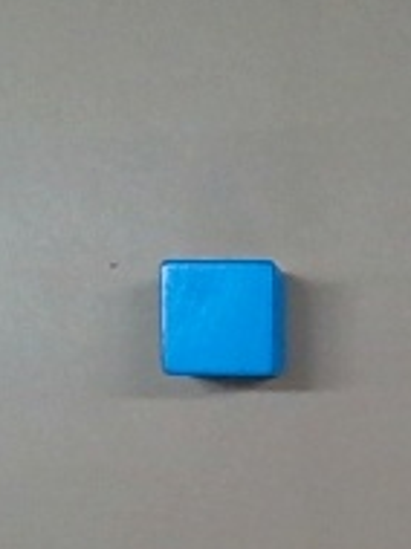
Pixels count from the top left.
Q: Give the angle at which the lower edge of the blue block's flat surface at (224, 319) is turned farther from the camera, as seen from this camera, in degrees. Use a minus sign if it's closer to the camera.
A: -4
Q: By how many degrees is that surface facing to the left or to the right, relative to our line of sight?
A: 7 degrees to the left
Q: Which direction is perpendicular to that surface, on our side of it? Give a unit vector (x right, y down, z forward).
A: x=-0.13, y=-0.11, z=-0.99
